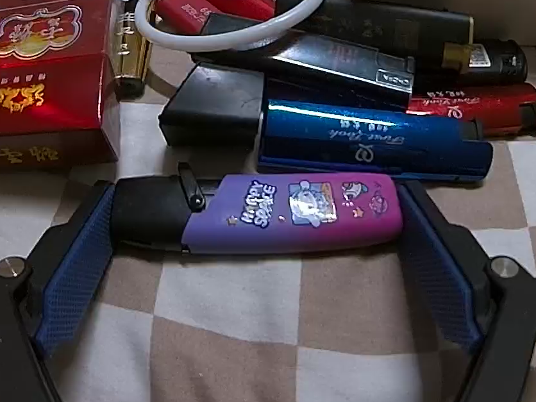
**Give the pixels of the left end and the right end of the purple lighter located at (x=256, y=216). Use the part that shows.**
(x=111, y=216) and (x=400, y=204)

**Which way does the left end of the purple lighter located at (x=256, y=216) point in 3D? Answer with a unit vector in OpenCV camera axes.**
[-1.00, 0.05, -0.07]

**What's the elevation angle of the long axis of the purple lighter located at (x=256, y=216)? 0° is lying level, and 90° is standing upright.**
0°

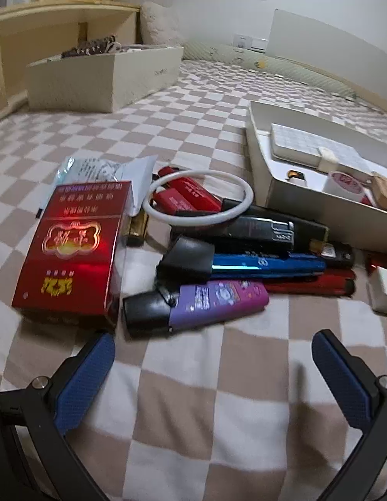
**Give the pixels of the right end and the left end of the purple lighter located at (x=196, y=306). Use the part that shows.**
(x=267, y=291) and (x=124, y=320)

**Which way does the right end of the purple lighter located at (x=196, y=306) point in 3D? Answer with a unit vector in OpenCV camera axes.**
[0.95, -0.12, 0.29]

